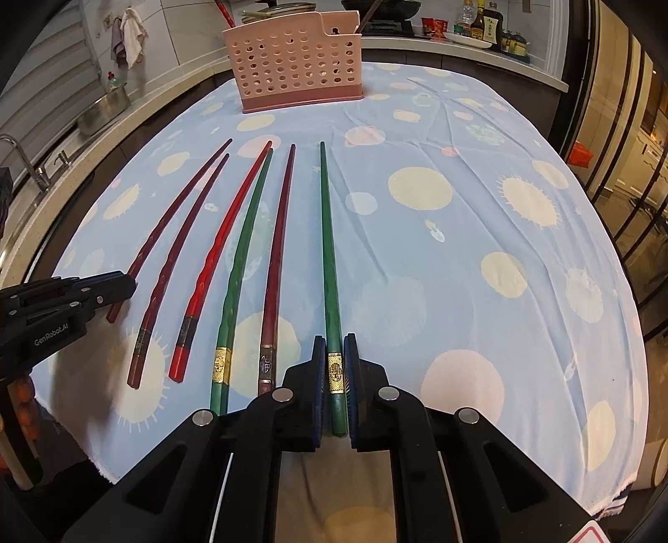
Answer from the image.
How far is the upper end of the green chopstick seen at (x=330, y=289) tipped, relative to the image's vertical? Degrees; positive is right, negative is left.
-3
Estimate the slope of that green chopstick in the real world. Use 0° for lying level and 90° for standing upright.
1 deg.
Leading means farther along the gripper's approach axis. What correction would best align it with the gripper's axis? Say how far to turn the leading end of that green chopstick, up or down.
Turn it down by 43 deg.
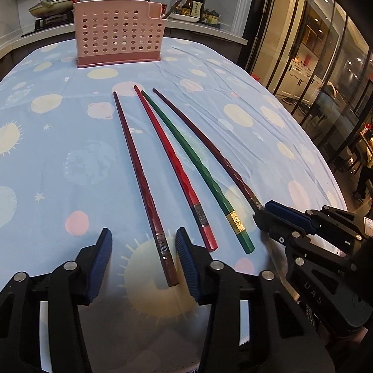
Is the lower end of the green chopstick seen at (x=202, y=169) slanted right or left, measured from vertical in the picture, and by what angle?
Right by 34 deg.
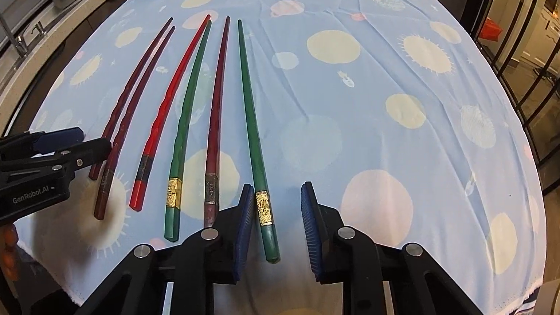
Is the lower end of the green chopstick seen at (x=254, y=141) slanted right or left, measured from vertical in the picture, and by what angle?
Right by 8 deg.
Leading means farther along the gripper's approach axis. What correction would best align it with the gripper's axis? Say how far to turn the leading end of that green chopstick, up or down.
Turn it down by 42 deg.
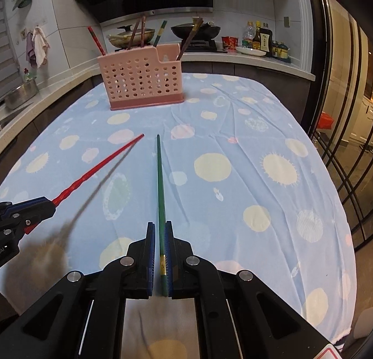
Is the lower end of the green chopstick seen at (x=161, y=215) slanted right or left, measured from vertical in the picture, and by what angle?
Right by 2 deg.
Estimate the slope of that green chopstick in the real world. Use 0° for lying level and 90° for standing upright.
1 deg.
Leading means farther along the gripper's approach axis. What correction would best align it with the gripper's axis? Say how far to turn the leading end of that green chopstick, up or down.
Turn it down by 37 deg.
